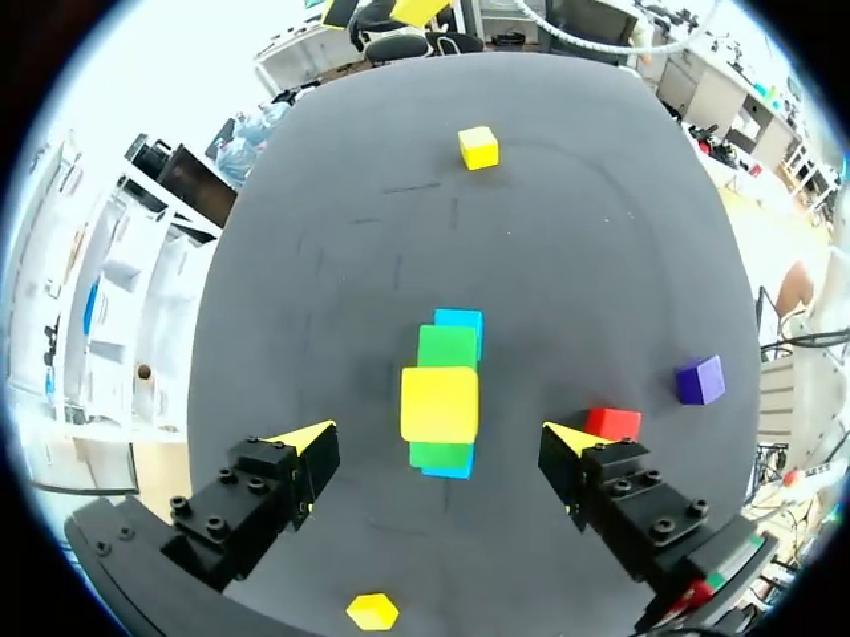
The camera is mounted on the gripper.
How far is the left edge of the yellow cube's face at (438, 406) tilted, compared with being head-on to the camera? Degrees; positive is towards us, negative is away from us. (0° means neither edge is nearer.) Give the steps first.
Normal (right, down, forward): (-0.13, -0.26, -0.96)
Result: -5
